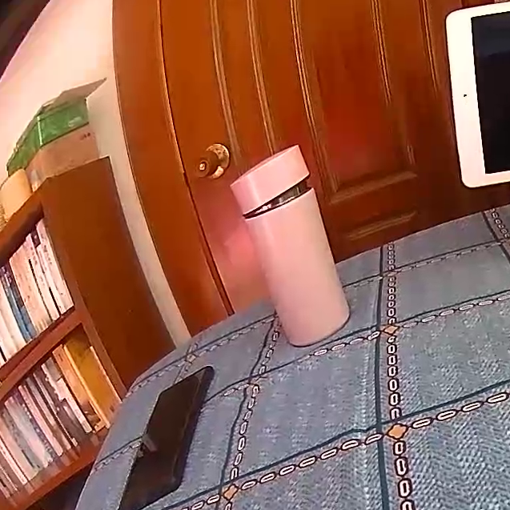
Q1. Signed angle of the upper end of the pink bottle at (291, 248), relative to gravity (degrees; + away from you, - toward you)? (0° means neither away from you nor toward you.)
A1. 0

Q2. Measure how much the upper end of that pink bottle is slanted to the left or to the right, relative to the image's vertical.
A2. 16 deg left

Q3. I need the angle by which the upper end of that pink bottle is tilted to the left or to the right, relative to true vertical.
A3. 3 deg right

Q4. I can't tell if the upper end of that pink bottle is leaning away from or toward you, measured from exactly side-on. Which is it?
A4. Toward

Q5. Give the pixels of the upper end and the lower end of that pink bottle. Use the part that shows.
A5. (269, 156) and (321, 339)

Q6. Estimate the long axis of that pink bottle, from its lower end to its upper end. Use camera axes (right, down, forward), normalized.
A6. (-0.37, -0.91, -0.21)

